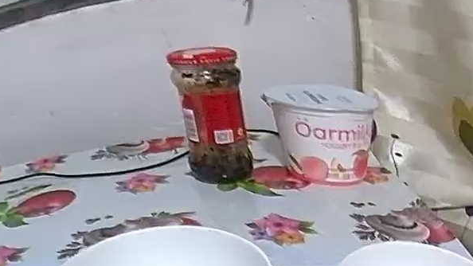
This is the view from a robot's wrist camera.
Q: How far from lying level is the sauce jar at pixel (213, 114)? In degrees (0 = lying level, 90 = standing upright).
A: 88 degrees
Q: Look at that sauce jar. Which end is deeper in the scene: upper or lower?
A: lower
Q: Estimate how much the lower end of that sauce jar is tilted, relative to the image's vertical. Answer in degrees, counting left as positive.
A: -9
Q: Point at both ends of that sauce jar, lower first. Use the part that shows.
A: (222, 181) and (200, 47)
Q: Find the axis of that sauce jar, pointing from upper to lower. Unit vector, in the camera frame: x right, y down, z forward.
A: (0.06, 0.95, 0.30)
